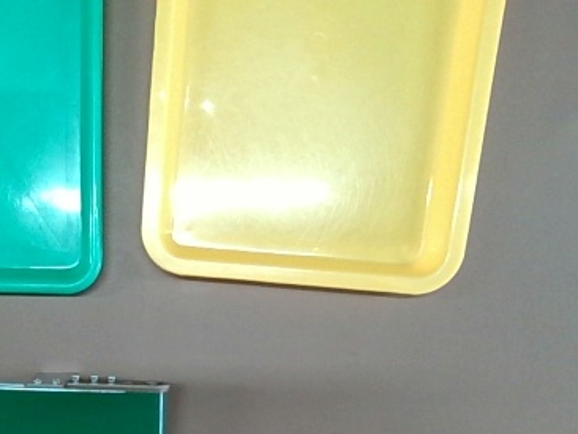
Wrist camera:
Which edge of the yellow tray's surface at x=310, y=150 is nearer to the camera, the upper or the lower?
The lower edge.

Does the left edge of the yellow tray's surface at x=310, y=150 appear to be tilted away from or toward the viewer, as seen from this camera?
Toward the viewer.

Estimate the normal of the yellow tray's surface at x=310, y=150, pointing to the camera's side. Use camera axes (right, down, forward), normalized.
[0.15, -0.08, -0.98]

